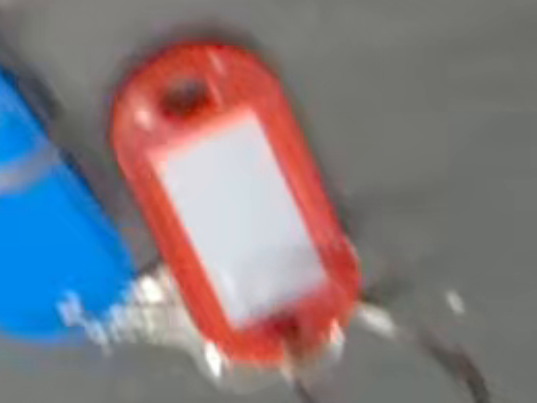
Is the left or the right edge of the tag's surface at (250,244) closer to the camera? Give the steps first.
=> Normal (right, down, forward): (0.40, 0.61, -0.68)
Result: left
